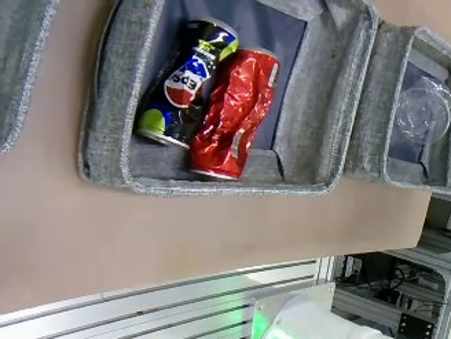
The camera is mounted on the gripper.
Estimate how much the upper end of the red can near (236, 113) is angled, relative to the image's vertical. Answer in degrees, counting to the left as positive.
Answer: -23
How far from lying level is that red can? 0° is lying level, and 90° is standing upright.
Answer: 3 degrees.
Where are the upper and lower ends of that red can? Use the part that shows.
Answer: (265, 50) and (210, 177)
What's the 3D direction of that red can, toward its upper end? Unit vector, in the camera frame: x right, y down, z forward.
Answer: (0.34, -0.94, 0.03)
